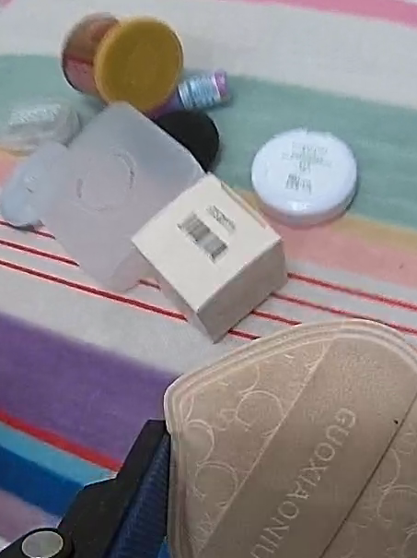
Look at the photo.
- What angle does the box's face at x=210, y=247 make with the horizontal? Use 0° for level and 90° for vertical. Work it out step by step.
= Normal (right, down, forward): x=-0.21, y=-0.38, z=-0.90
Up: x=-0.19, y=-0.43, z=-0.88
Result: 3°
